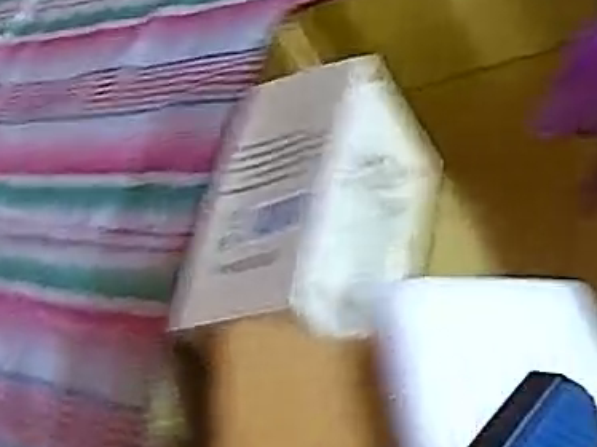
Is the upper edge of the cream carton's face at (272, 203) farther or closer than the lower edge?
Farther
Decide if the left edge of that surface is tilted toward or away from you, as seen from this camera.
Away from me
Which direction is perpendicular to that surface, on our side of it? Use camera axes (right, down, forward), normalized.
x=-0.55, y=-0.61, z=-0.57
